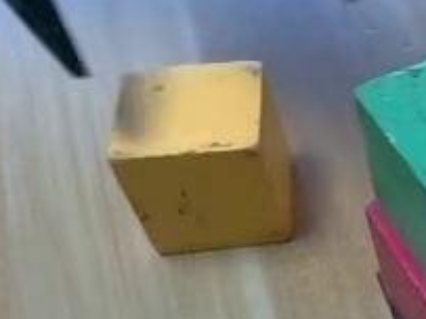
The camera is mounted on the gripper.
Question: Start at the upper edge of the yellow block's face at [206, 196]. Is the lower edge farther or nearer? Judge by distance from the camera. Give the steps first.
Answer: Normal (right, down, forward): (-0.12, 0.63, -0.77)
Result: Farther

